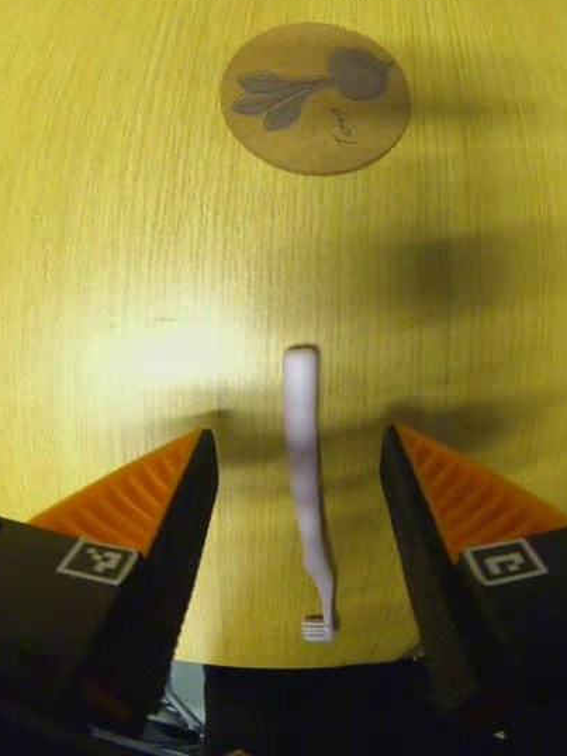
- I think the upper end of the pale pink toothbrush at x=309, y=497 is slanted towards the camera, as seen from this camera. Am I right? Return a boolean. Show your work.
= Ends: upper x=290, y=346; lower x=330, y=642
Axis, lower to upper (right, down, forward): x=-0.10, y=-0.98, z=-0.19
Result: True
